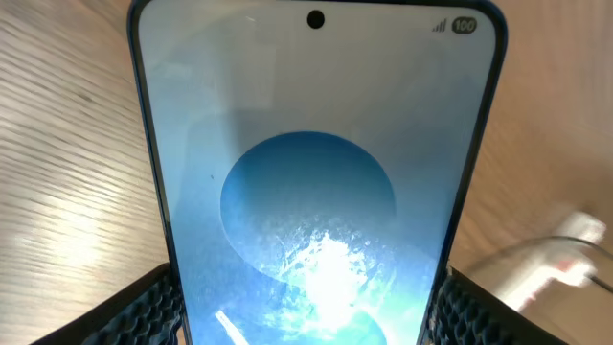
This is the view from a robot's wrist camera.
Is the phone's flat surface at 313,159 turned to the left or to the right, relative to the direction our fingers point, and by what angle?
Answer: 2 deg left
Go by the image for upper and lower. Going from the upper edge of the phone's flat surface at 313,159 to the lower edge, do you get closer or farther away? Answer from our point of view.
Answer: farther away
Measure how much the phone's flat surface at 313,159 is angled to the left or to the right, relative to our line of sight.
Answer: 2 deg left
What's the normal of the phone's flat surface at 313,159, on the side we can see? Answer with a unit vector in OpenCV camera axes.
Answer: [-0.05, 0.35, -0.93]
